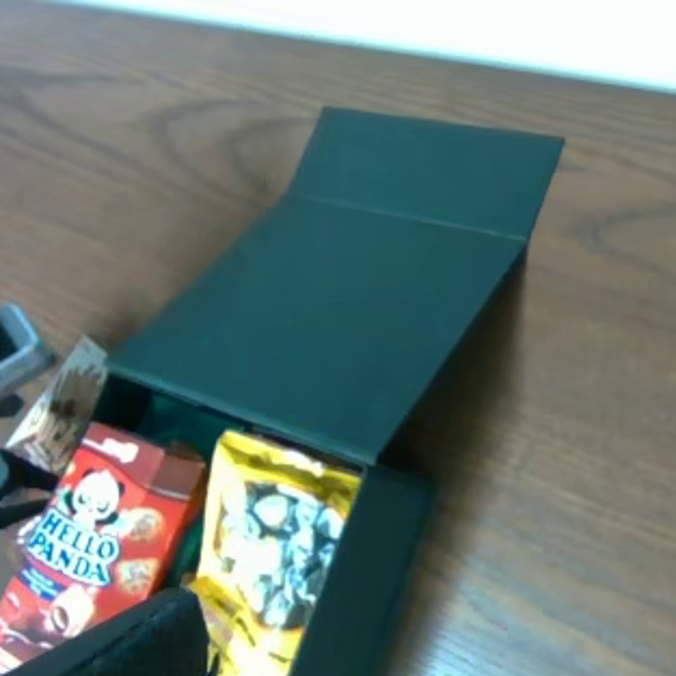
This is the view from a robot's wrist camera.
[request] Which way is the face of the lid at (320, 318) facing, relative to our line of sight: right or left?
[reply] Left.
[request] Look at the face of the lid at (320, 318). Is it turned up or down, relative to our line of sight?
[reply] Up.
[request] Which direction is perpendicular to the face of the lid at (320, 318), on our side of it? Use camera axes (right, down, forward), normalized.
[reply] [-0.31, -0.69, -0.65]
